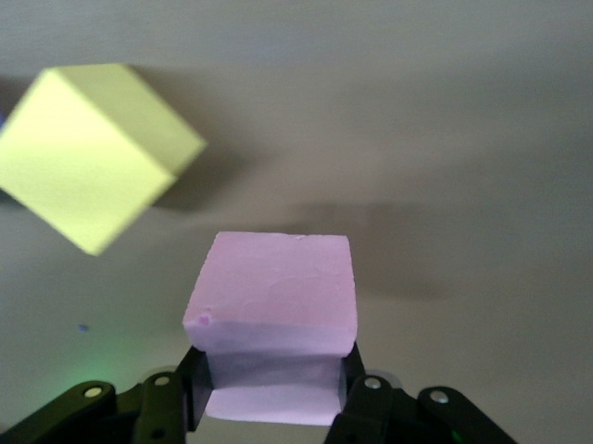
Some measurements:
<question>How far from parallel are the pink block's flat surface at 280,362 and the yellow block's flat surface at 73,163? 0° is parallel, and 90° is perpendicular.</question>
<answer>6 degrees</answer>
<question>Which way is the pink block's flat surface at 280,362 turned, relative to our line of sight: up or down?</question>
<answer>Down</answer>
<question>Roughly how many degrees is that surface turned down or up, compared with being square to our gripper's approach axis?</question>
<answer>26 degrees down</answer>
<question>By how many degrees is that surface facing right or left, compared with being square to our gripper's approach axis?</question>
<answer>3 degrees left</answer>
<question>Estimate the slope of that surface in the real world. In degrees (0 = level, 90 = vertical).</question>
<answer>5 degrees</answer>
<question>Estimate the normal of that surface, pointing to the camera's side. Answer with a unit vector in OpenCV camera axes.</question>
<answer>x=-0.04, y=0.50, z=-0.86</answer>
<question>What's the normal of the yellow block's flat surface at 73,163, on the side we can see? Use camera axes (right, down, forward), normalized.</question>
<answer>x=0.01, y=0.42, z=-0.91</answer>
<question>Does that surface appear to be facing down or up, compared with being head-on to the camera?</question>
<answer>Down</answer>
